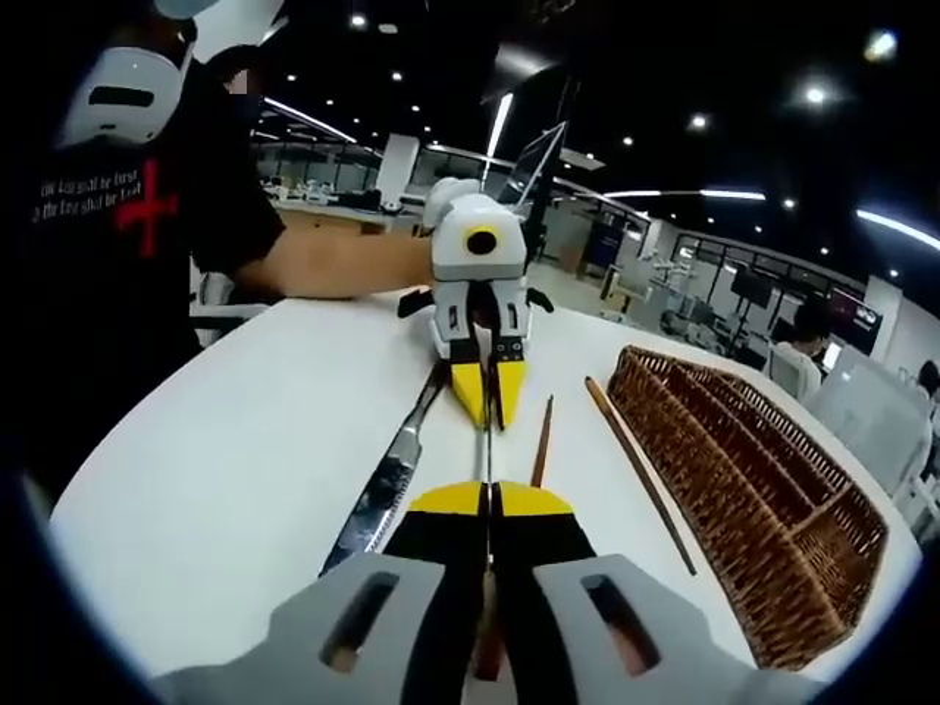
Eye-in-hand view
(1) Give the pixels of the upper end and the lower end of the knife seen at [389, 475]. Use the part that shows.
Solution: [445, 364] and [337, 584]
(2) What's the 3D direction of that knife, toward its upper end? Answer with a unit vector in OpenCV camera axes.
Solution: [0.15, -0.39, 0.91]
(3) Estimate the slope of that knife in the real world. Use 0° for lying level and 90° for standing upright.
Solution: 0°.
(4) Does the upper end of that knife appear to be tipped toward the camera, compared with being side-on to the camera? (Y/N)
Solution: N
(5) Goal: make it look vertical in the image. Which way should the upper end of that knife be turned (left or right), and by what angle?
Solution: Turn it 26° left.
